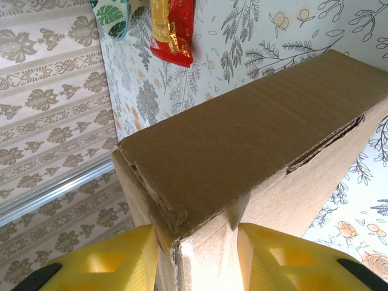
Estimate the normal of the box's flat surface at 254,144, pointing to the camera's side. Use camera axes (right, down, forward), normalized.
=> (0.01, -0.68, -0.73)
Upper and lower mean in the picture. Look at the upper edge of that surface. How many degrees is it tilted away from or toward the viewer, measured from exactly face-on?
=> Away from the viewer by 44°
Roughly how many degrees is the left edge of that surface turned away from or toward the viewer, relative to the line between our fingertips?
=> Toward the viewer by 2°
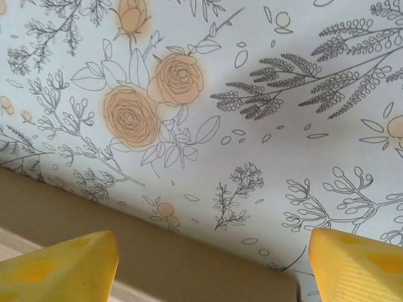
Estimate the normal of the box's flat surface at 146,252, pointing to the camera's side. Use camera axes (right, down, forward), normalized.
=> (0.15, -0.92, -0.37)
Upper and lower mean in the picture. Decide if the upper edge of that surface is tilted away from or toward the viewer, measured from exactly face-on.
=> Away from the viewer
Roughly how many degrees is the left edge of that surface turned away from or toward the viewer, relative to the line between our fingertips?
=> Toward the viewer by 10°
